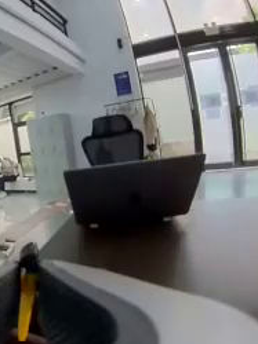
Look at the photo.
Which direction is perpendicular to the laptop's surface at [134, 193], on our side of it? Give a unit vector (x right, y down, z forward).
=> (0.17, 0.72, -0.68)
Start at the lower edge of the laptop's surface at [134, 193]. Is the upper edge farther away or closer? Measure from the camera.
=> closer
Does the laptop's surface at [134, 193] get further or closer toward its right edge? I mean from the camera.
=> further
